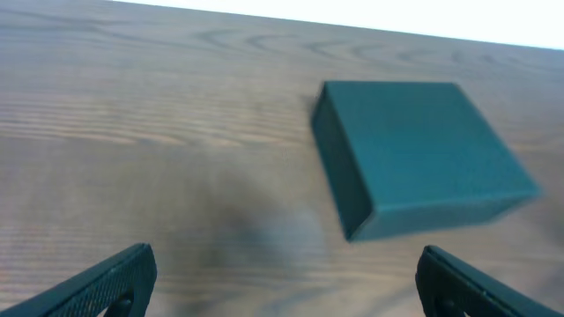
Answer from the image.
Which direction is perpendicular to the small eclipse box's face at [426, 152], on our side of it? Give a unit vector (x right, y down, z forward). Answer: (0.16, -0.59, -0.79)
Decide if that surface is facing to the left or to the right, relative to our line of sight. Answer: Right.
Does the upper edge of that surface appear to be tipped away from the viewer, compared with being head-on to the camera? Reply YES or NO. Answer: YES
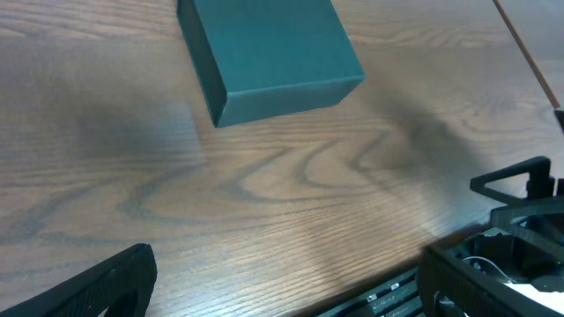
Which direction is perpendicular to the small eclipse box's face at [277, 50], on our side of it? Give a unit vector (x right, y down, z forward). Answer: (0.38, -0.31, -0.87)
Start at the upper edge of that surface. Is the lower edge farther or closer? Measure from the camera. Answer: Closer.
